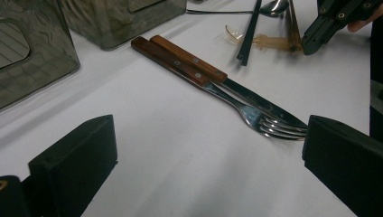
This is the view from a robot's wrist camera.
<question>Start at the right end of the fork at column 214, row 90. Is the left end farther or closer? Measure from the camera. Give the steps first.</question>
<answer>Ends: left column 133, row 38; right column 298, row 145
Axis, right to left (right, down, forward): x=-0.79, y=-0.56, z=0.26
Result: farther</answer>
